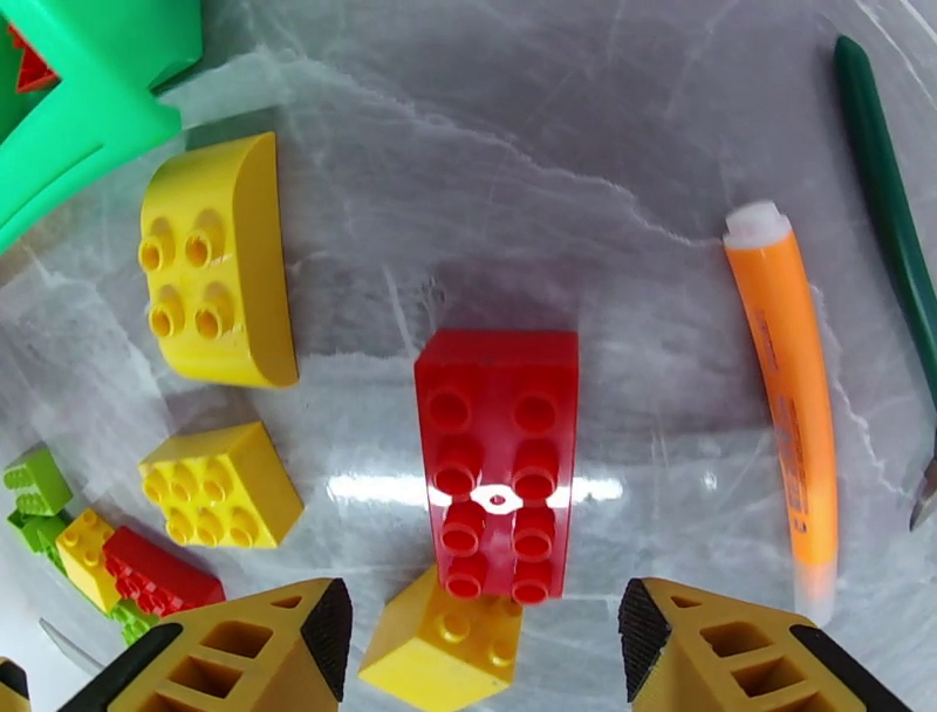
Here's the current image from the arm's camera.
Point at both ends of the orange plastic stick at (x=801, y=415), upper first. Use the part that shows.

(x=746, y=206) and (x=813, y=626)

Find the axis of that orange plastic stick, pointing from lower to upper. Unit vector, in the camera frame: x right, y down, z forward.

x=-0.46, y=-0.85, z=-0.25

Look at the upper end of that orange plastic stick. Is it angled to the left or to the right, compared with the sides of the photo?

left

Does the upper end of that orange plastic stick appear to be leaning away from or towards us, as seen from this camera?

towards

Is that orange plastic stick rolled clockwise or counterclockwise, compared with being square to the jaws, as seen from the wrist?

CCW

